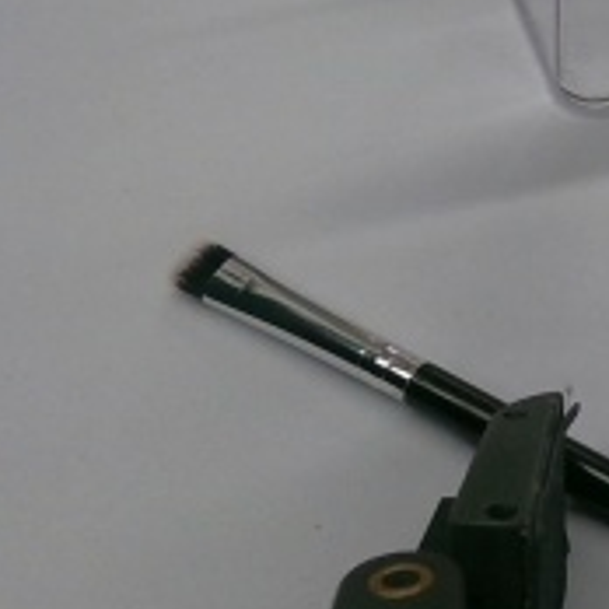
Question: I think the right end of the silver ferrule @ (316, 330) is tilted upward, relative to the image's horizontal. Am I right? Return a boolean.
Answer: False

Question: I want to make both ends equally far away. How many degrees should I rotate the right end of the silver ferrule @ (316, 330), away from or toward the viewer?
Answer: Turn it 32 degrees away from the viewer.

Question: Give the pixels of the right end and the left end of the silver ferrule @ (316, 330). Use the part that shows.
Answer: (412, 379) and (211, 275)

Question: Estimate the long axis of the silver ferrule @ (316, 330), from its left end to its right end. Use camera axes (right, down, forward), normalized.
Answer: (0.74, 0.39, -0.55)

